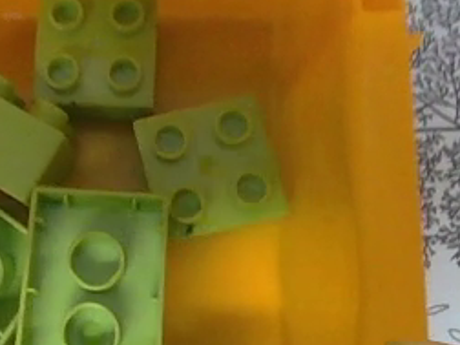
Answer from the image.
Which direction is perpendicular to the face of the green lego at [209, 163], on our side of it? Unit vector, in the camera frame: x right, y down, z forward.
(0.05, -0.06, -1.00)
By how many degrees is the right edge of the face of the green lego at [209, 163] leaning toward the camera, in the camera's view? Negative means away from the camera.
-1
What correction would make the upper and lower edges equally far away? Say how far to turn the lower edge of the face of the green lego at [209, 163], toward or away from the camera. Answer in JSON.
{"turn": "away", "degrees": 4}
